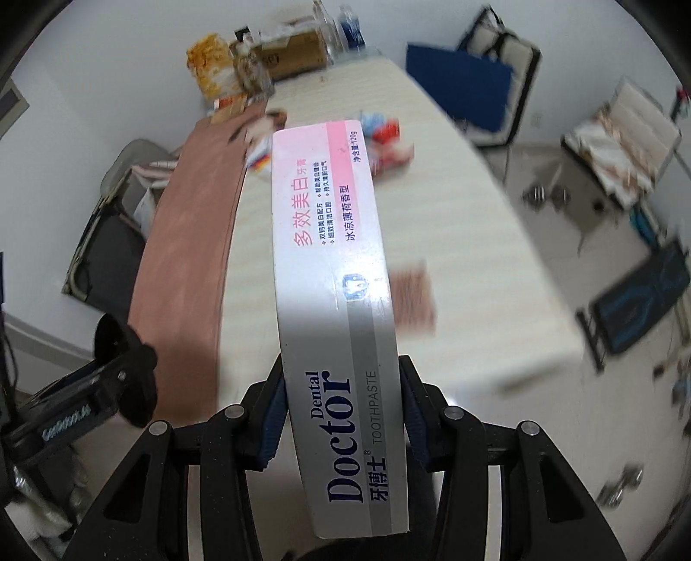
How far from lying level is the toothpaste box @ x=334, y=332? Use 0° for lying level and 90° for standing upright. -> 16°.
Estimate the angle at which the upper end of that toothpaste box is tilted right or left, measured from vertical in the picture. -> Left by 5°.
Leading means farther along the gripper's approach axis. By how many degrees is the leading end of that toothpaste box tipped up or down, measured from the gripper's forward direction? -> Up by 67°.
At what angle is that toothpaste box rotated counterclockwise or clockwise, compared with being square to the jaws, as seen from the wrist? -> Counterclockwise by 6°.
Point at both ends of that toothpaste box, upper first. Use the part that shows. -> x=317, y=122 and x=357, y=539
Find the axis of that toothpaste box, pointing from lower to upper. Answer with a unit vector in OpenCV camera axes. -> x=-0.10, y=-0.98, z=0.18
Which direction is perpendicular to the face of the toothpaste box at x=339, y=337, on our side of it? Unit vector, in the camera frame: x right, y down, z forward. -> x=-0.03, y=-0.18, z=-0.98
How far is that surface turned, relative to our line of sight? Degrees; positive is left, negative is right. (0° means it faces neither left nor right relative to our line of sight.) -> 3
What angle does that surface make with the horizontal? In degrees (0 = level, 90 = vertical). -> 19°.
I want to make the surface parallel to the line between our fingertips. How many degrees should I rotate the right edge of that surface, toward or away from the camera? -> Turn it away from the camera by 2°.
